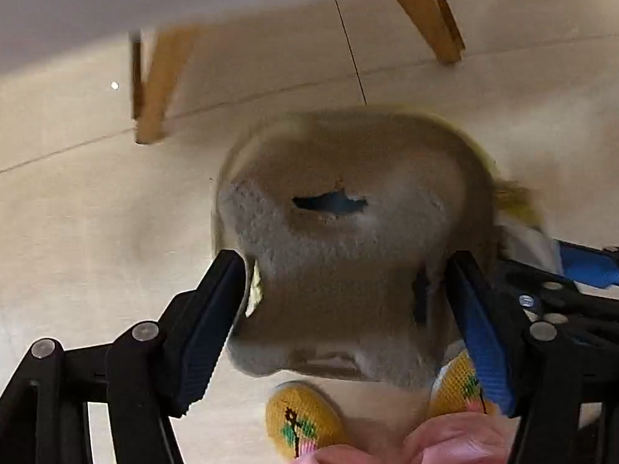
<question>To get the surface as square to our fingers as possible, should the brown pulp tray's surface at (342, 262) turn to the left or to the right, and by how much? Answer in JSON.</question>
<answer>{"turn": "right", "degrees": 2}</answer>
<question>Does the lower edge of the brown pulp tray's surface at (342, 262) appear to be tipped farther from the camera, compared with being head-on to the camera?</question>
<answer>yes</answer>
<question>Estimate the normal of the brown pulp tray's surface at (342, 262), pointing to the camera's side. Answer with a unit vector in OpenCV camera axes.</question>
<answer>[-0.13, 0.15, -0.98]</answer>
